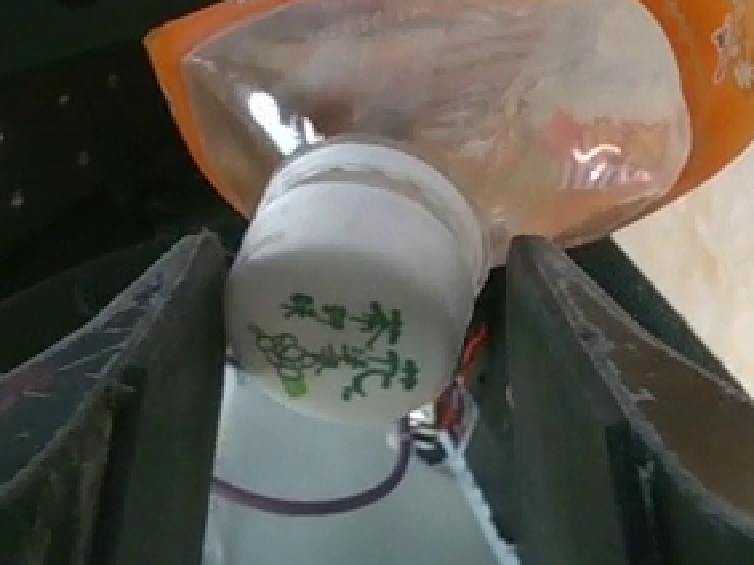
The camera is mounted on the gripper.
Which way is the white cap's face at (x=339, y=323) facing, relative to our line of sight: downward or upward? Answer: Down
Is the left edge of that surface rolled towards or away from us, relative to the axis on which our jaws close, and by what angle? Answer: 9° away
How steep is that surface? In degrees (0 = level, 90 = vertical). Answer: 59°
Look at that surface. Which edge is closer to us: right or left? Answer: Right
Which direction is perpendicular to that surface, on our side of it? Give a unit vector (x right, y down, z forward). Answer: [-0.17, 0.41, -0.90]
